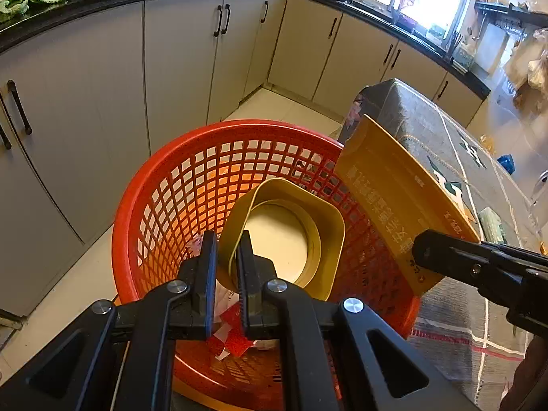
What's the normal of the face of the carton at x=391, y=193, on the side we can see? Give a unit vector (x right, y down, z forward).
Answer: (-0.80, -0.01, -0.59)
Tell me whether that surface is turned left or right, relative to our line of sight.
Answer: Left.
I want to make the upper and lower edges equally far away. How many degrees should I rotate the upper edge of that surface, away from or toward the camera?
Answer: Turn it toward the camera by 1 deg.
